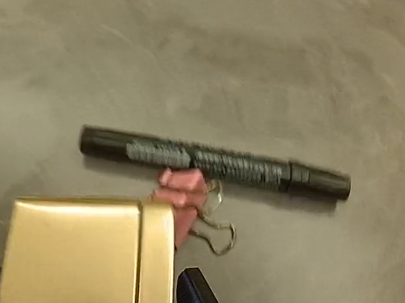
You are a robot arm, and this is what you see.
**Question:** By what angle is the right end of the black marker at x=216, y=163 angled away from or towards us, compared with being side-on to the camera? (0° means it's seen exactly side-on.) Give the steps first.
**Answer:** Ends: right x=350, y=191; left x=79, y=139
Axis, left to right (right, down, forward): x=0.98, y=0.18, z=0.04
Result: 6° away

